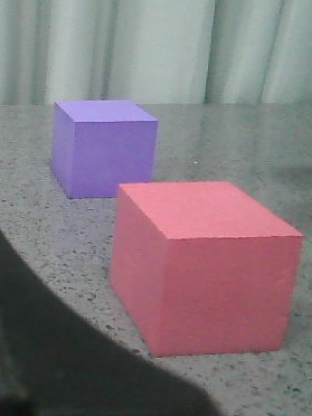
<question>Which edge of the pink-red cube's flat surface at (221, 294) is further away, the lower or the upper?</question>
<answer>lower</answer>
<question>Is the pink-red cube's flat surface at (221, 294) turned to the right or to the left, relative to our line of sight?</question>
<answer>right</answer>
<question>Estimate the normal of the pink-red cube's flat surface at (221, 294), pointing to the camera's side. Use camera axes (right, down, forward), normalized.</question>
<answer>x=0.34, y=0.42, z=-0.84</answer>
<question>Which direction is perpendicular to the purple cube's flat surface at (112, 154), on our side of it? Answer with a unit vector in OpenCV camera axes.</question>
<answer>x=0.35, y=0.44, z=-0.83</answer>
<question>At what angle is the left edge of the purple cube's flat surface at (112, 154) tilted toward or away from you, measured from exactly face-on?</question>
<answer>18° toward</answer>
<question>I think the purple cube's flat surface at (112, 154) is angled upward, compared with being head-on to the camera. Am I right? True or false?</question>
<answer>false</answer>
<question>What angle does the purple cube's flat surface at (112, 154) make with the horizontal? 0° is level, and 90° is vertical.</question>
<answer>89°</answer>
